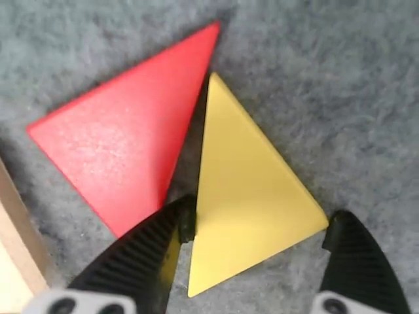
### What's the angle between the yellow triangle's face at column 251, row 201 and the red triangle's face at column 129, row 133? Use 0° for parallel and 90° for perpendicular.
2 degrees

